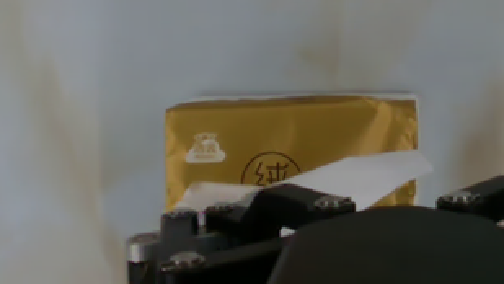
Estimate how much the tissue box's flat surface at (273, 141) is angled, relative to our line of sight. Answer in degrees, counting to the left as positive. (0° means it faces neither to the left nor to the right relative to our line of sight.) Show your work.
Normal (right, down, forward): (-0.14, 0.10, -0.98)
Result: 7
